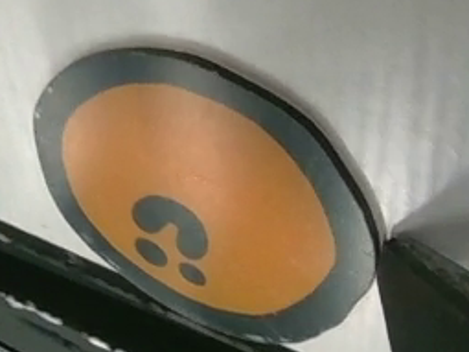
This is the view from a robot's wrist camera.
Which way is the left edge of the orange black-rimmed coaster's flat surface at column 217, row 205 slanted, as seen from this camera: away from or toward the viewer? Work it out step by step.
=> Normal (right, down, forward): [-0.47, 0.64, -0.60]
Result: Away
